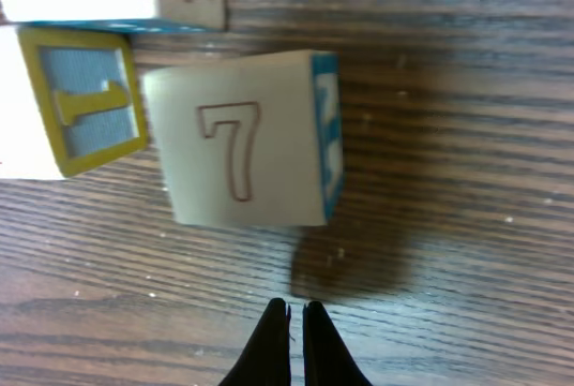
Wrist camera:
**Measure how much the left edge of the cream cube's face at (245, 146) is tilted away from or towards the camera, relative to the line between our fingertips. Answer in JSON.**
{"direction": "away", "degrees": 11}

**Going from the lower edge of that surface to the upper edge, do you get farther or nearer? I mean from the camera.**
nearer

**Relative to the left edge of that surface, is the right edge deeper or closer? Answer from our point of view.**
closer

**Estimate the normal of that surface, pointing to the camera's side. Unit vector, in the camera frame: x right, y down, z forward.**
x=-0.25, y=0.35, z=-0.90

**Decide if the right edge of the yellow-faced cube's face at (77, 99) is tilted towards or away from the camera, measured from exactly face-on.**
away

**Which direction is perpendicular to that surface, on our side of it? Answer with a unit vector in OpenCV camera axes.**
x=0.97, y=0.04, z=-0.26

